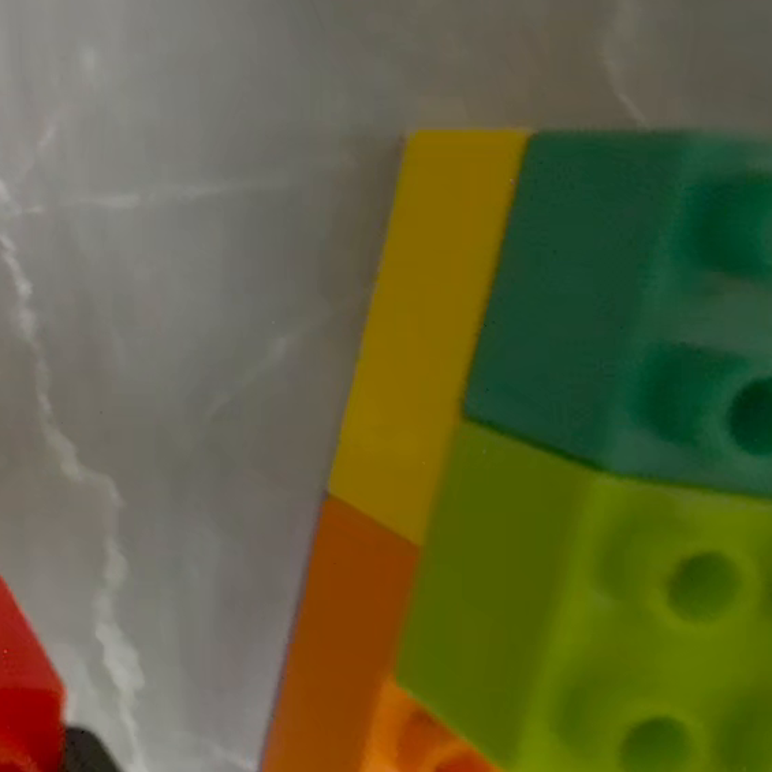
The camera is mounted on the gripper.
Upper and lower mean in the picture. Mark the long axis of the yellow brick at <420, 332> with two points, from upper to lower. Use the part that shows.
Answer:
<470, 126> and <371, 531>
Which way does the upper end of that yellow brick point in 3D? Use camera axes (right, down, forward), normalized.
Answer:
x=0.23, y=-0.97, z=-0.13
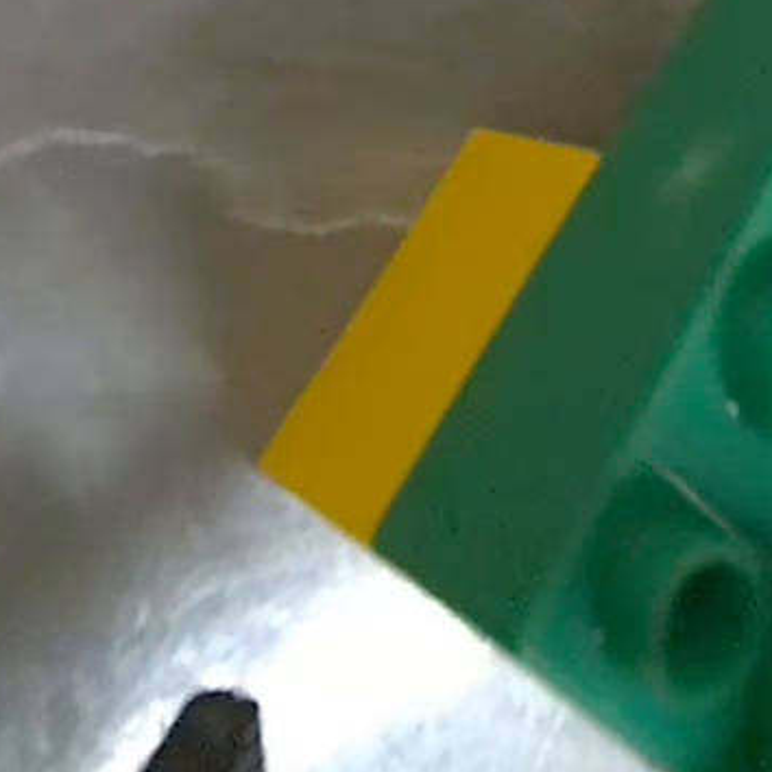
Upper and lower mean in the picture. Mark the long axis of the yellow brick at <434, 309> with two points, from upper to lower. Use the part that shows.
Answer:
<549, 120> and <311, 511>
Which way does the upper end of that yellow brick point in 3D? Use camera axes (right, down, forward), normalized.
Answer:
x=0.55, y=-0.83, z=0.04
